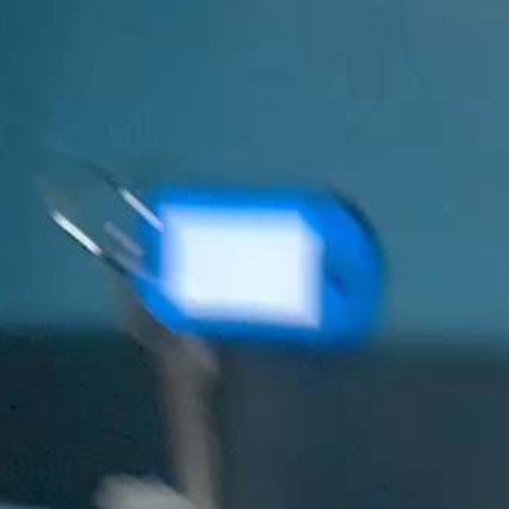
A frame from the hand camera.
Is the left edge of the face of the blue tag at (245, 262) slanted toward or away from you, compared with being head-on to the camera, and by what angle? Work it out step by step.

Normal (right, down, forward): x=-0.72, y=-0.24, z=-0.65
Result: 48° away

